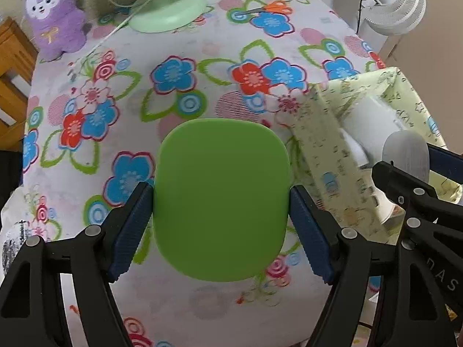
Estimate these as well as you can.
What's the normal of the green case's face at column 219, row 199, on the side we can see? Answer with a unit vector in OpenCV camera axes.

[0.04, -0.01, -1.00]

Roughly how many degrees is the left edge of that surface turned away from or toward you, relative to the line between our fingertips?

2° away from me

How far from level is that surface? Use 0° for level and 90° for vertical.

15°

